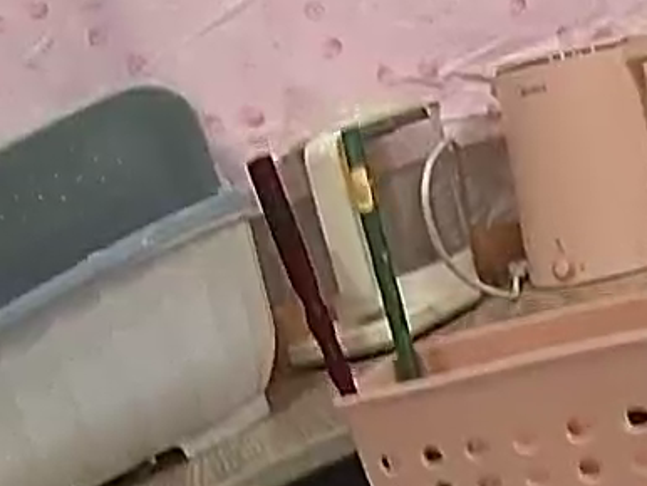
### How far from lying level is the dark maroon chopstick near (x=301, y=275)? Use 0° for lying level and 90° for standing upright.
88 degrees

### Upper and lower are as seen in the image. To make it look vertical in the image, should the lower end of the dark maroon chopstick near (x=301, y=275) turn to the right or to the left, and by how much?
turn it 21 degrees to the left

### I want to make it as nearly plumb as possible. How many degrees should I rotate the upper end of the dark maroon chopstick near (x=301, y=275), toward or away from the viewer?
turn it 1 degree away from the viewer

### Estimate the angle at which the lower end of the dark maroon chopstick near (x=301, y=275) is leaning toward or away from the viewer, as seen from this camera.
5 degrees away from the viewer

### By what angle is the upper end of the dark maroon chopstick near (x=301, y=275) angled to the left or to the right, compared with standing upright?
1 degree to the left

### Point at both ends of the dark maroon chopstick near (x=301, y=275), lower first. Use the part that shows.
(x=350, y=396) and (x=257, y=154)

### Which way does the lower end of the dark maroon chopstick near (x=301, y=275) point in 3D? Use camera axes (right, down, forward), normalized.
x=0.38, y=0.92, z=0.07

